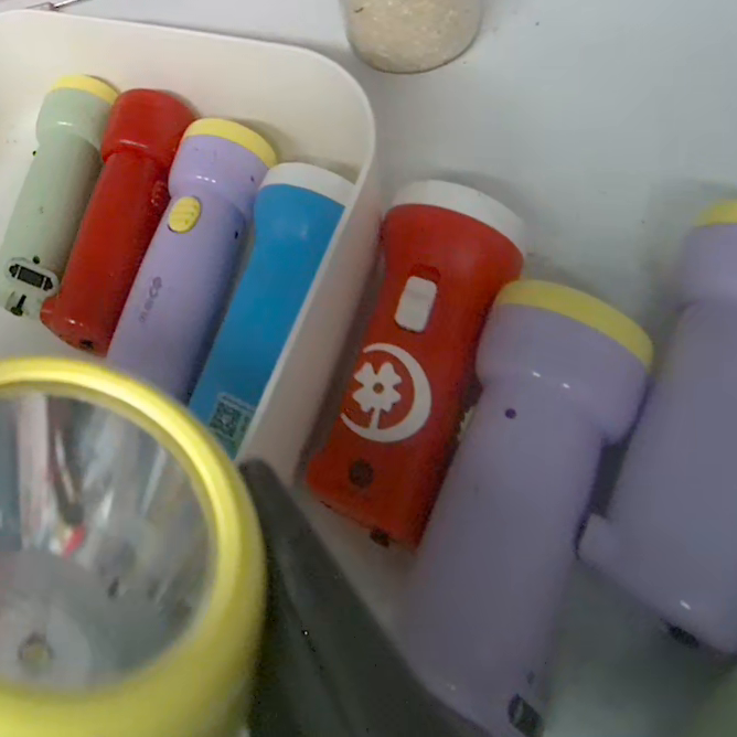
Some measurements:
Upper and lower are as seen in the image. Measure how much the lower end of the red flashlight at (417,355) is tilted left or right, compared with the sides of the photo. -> left by 17 deg
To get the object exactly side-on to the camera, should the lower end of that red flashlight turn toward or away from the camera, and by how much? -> turn it away from the camera by 15 deg
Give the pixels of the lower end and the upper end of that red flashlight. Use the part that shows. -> (362,532) and (469,188)
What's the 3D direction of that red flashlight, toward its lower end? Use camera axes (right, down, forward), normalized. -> x=-0.37, y=0.91, z=-0.21
